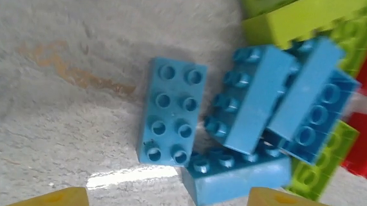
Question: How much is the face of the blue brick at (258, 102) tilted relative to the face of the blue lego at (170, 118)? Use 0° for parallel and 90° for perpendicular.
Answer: 2 degrees

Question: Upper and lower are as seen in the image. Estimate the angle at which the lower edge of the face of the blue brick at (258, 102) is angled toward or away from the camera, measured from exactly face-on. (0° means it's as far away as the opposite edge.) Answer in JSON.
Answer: {"direction": "away", "degrees": 10}

